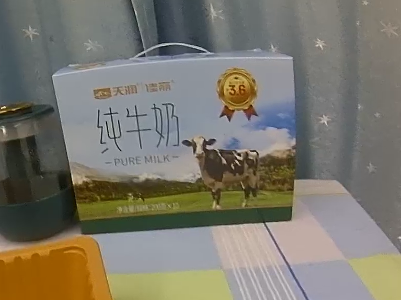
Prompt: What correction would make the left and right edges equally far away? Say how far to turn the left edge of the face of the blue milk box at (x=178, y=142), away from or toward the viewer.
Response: turn it 6 degrees away from the viewer

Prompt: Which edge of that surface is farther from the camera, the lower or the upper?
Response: the lower edge

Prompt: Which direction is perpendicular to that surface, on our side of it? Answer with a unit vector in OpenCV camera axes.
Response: x=0.15, y=0.26, z=-0.95

